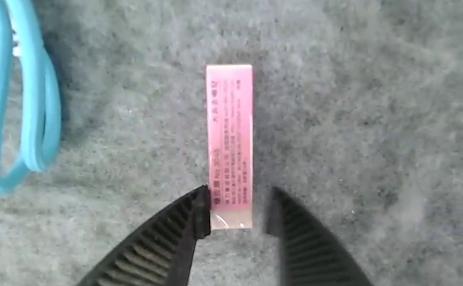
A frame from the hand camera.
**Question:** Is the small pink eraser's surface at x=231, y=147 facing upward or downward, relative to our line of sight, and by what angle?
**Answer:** Down by 14°

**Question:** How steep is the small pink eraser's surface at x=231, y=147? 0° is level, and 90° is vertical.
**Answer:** 4°

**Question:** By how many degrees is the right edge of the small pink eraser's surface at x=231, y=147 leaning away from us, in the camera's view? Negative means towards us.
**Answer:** -4

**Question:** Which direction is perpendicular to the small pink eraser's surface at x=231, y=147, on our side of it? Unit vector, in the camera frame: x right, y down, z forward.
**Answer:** x=-0.06, y=0.23, z=-0.97

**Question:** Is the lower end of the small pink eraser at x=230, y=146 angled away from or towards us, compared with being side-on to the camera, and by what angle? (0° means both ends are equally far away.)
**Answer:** Away by 15°

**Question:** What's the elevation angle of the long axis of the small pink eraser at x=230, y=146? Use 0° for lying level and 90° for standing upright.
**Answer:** 4°

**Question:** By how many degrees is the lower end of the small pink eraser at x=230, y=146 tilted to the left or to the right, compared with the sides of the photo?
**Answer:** 0°

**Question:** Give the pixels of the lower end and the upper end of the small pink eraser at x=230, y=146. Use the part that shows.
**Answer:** x=230, y=228 and x=230, y=64

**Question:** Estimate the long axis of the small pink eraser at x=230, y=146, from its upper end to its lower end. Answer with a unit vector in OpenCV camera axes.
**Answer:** x=0.00, y=0.97, z=0.23

